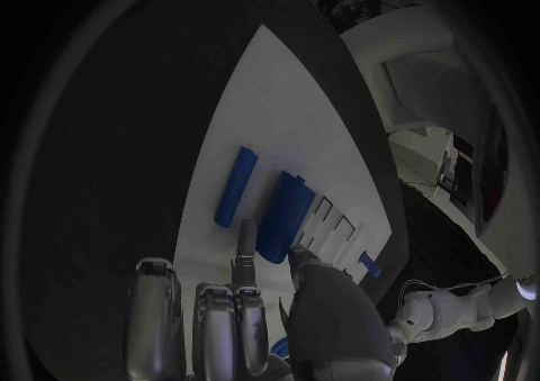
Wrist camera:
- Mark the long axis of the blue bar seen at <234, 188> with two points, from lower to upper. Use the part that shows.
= <220, 226> and <250, 150>
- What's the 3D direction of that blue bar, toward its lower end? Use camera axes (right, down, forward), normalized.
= (-0.50, 0.86, 0.07)
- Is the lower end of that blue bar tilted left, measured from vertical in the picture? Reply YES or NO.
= YES
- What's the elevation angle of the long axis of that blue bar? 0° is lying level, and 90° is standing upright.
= 1°
